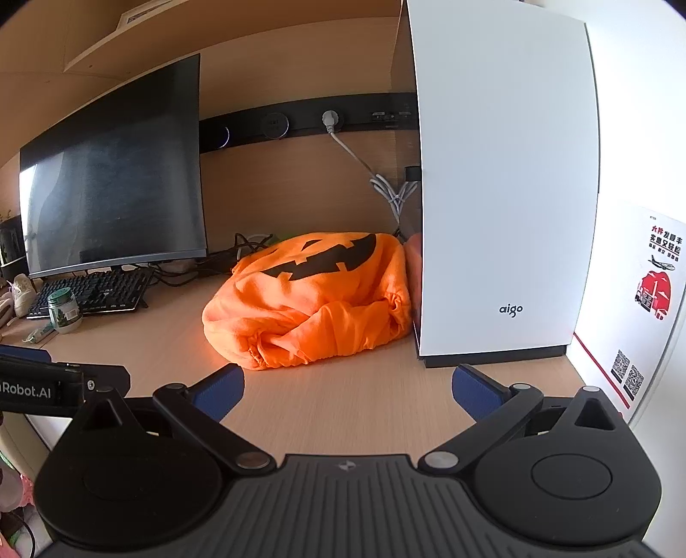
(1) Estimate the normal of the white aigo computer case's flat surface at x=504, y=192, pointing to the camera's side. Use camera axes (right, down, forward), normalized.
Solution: x=-0.08, y=0.36, z=-0.93
